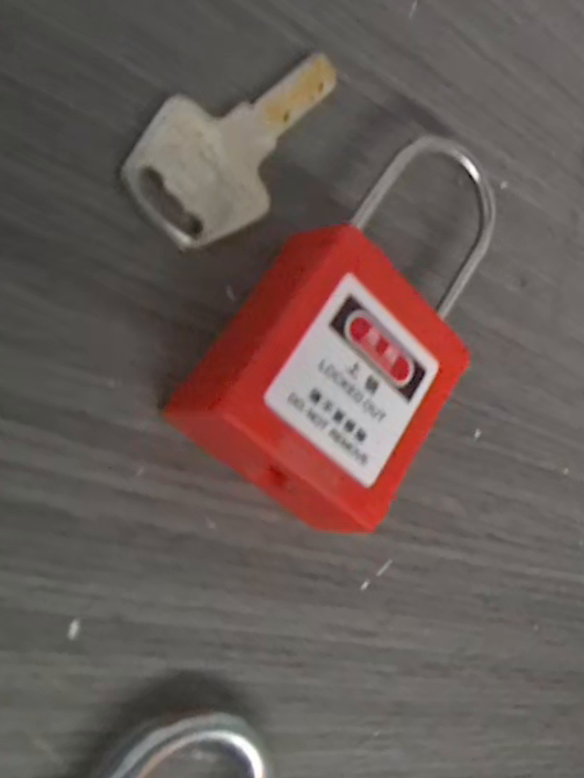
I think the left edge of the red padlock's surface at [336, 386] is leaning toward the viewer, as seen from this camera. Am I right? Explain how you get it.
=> Normal (right, down, forward): [0.52, -0.07, -0.85]
Result: yes
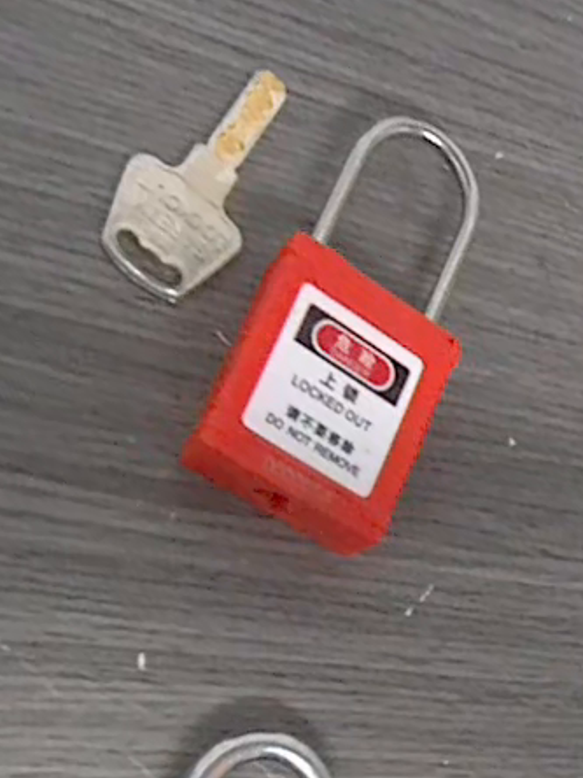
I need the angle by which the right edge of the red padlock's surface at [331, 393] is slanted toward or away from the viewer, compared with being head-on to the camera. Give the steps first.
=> Normal (right, down, forward): [0.30, -0.26, -0.92]
Result: 20° away
